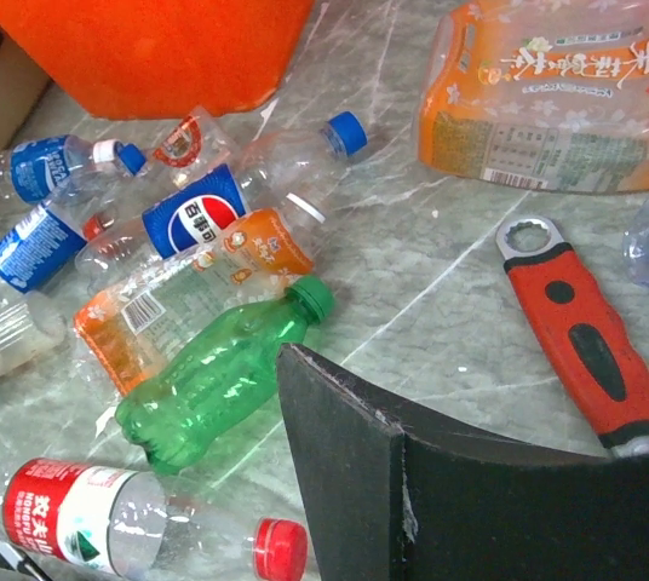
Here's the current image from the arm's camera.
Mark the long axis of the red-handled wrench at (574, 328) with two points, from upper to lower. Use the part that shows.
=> (520, 217) and (637, 454)
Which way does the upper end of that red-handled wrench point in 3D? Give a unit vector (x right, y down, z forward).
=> [-0.17, -0.85, 0.49]
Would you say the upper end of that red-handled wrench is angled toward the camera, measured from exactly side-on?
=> No
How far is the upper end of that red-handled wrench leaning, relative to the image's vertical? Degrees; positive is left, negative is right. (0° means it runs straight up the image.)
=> 26
